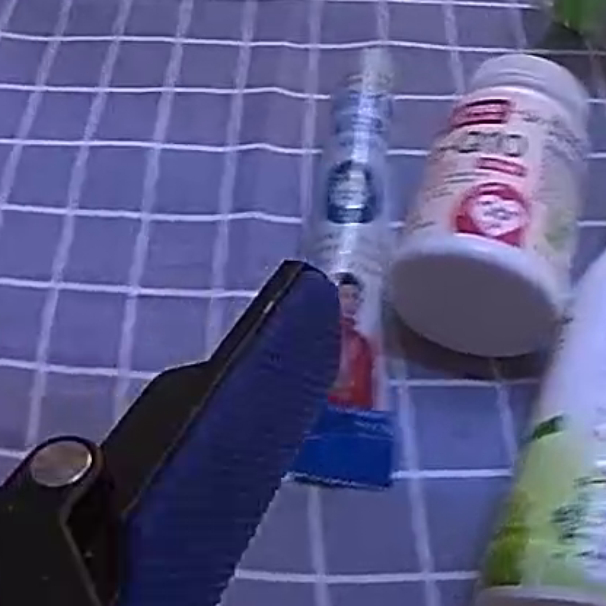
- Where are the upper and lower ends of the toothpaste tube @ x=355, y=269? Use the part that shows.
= x=358, y=47 and x=367, y=489
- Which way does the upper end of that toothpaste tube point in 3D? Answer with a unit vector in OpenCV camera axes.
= [0.02, -0.94, 0.33]
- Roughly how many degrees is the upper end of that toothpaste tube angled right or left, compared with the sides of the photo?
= left by 1°
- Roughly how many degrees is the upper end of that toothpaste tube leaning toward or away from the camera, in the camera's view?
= away from the camera by 23°
